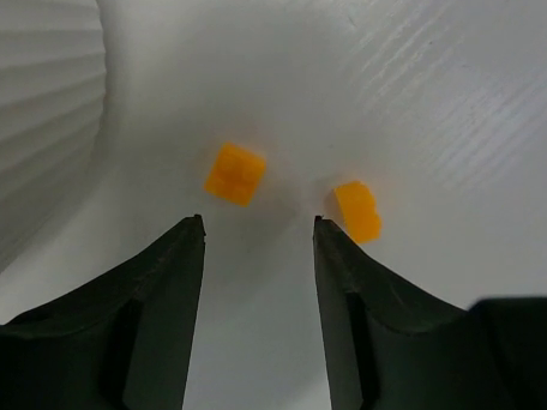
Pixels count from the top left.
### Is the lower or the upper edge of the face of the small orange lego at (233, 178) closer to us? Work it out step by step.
Normal (right, down, forward): x=-0.05, y=0.27, z=-0.96
Result: Upper.

